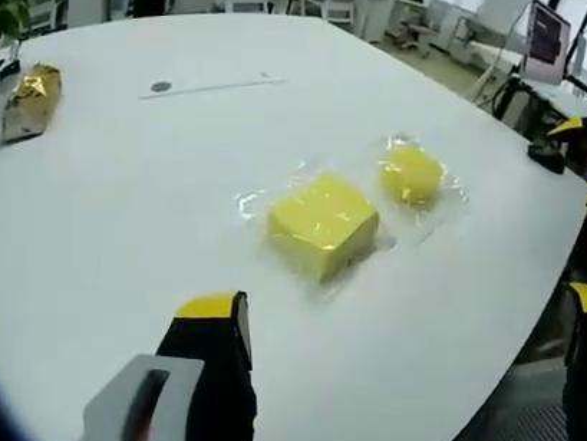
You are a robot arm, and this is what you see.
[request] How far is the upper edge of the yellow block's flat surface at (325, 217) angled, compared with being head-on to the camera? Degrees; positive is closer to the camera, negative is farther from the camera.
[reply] -43
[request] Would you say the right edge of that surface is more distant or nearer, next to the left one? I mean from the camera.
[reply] more distant
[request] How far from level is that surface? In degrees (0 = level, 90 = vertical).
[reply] 1°
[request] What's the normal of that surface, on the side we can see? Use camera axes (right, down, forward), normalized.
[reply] x=0.07, y=-0.66, z=-0.75
